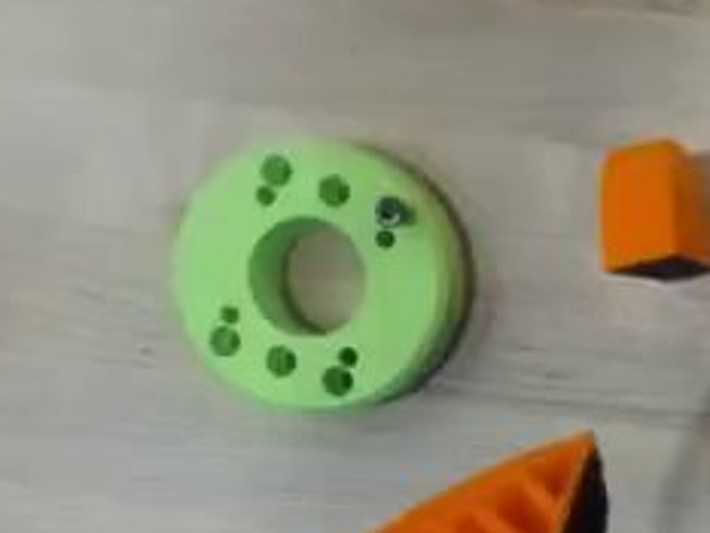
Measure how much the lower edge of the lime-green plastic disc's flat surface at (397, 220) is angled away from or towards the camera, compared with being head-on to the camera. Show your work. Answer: Normal (right, down, forward): [-0.42, -0.04, -0.91]
Result: 5 degrees towards
